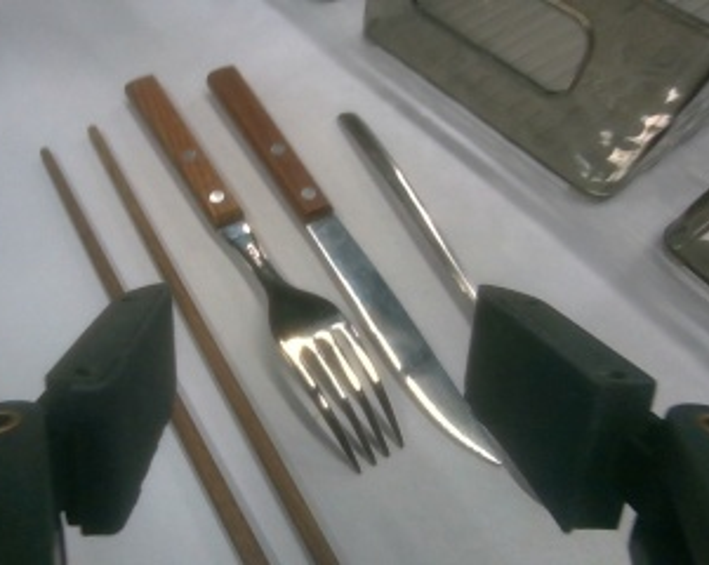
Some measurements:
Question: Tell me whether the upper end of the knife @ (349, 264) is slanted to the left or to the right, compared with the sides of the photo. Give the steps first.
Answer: Ends: upper (219, 67); lower (485, 469)
Result: Left

